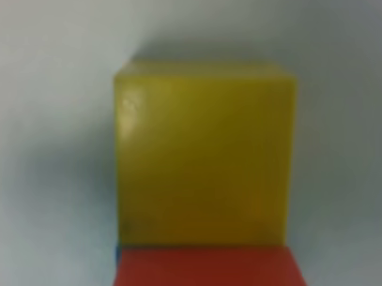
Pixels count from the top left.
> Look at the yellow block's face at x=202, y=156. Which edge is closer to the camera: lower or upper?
the upper edge
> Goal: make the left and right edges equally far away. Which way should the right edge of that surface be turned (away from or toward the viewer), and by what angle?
turn it toward the viewer by 3°
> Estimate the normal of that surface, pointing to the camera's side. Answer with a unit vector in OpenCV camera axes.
(0.03, 0.25, -0.97)
